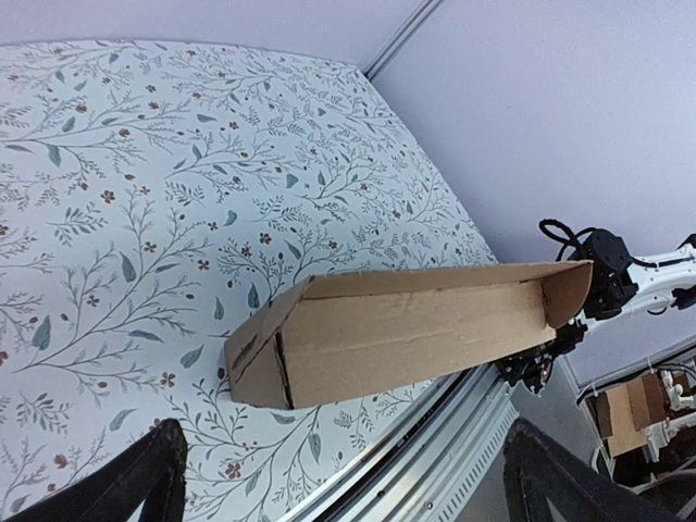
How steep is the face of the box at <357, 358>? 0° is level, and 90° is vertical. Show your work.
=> Normal (right, down, forward): [0.42, -0.33, -0.85]
Up: [0.57, -0.47, -0.68]
Result: 15°
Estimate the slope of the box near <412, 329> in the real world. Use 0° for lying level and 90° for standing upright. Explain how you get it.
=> Ends: right <596, 282>; left <225, 362>
Axis, left to right (right, down, forward): [0.88, -0.06, 0.48]
Up: [0.57, -0.47, -0.68]
Result: 12°
